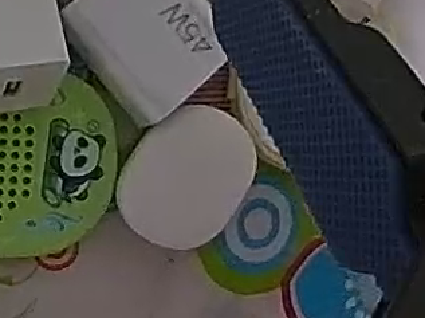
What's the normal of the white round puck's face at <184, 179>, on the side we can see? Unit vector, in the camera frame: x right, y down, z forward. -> (0.37, 0.01, -0.93)
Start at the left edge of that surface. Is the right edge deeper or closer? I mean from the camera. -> deeper
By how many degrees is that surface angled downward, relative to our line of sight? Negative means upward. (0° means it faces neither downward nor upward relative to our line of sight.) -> 2
